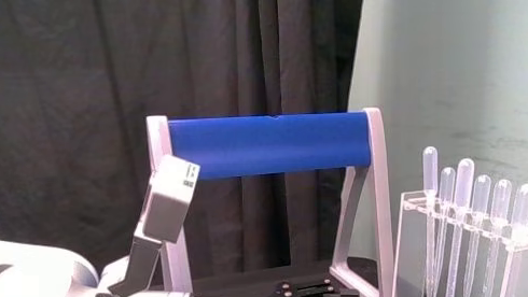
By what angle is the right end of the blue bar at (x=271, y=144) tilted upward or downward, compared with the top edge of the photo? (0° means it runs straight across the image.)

3 degrees up

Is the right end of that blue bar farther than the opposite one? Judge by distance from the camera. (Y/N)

Y

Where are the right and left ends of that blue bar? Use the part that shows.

(x=370, y=139) and (x=171, y=150)

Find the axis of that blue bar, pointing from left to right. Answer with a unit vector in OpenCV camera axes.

x=0.93, y=-0.06, z=0.36

